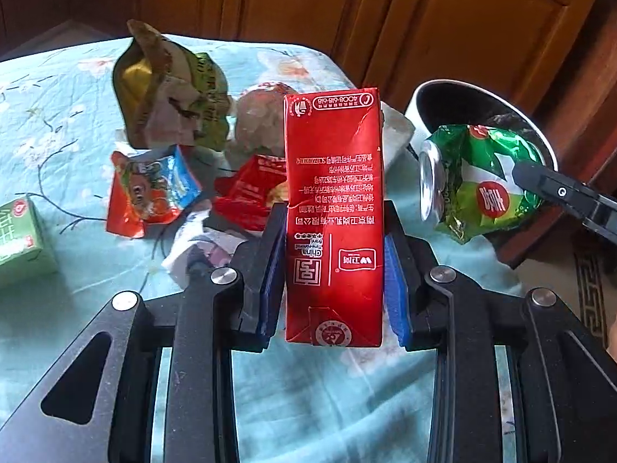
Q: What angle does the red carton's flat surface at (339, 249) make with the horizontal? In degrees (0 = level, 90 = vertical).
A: 41 degrees.
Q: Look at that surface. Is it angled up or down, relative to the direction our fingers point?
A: Up.
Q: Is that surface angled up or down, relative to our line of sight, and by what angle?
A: Down by 5 degrees.
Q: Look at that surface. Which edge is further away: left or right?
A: Left.
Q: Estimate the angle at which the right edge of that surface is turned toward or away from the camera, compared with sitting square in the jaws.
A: Toward by 10 degrees.
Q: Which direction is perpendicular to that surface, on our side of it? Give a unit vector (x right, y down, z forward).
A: (-0.24, 0.04, -0.97)
